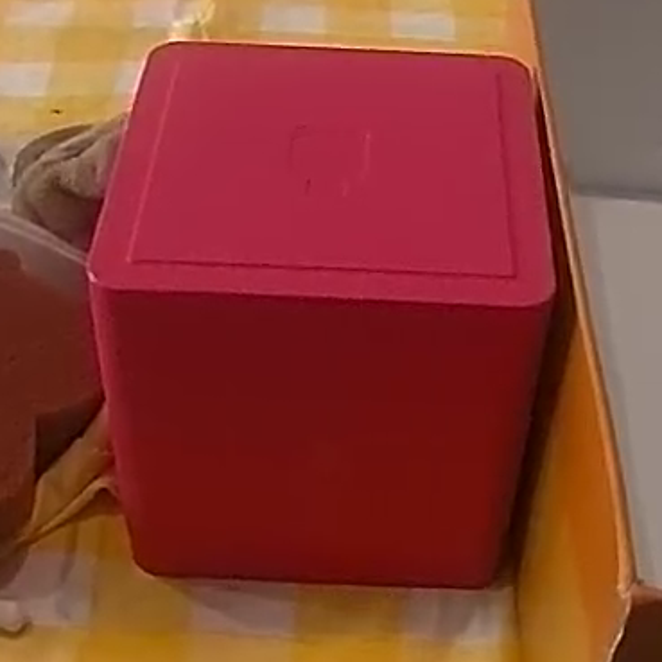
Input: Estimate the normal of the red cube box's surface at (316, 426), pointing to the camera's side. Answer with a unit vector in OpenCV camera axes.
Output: [-0.04, 0.67, -0.74]
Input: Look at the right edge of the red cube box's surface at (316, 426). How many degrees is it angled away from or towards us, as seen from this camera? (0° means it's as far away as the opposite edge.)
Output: 4° towards
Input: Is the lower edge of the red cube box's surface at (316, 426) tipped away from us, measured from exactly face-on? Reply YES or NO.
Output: YES
